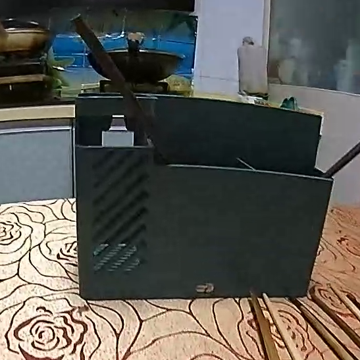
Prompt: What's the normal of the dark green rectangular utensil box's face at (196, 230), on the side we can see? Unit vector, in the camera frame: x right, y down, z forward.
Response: (0.20, 0.27, -0.94)

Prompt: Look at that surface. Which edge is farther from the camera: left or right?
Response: The right edge

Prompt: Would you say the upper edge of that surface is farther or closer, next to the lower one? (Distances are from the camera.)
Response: Closer

